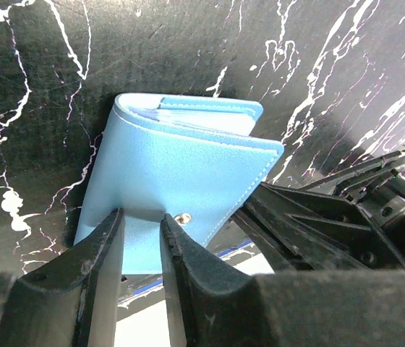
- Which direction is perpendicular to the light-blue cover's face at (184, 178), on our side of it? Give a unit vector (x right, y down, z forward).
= (0.25, 0.72, -0.65)
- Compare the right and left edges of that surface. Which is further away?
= right
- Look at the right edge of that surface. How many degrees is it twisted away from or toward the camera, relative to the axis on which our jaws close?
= 8 deg away
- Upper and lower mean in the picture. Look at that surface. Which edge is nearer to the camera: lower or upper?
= upper
